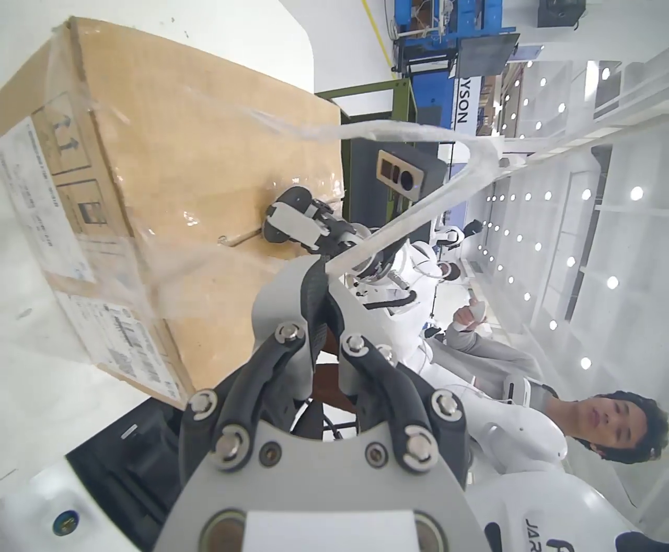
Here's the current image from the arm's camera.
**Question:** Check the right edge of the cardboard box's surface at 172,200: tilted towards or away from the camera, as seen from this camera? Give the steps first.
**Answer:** Normal (right, down, forward): x=0.93, y=0.12, z=-0.36
Result: Away.

